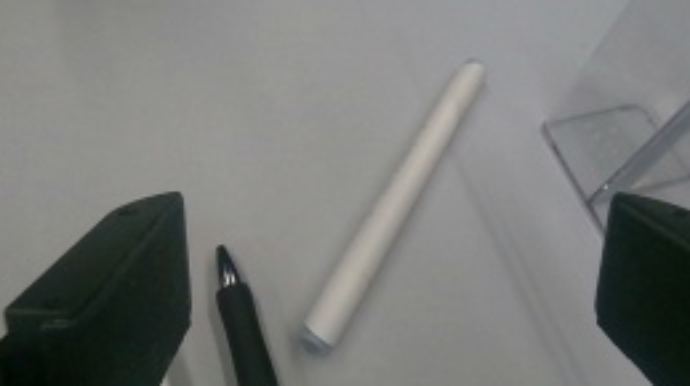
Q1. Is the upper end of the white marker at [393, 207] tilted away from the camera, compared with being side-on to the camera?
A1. yes

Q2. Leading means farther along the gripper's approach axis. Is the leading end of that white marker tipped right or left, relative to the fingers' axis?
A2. right

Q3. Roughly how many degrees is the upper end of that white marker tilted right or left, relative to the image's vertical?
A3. 30° right

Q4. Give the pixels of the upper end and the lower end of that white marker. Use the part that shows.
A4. [478, 62] and [309, 349]

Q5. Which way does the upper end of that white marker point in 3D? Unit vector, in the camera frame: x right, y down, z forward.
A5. x=0.47, y=-0.72, z=0.51

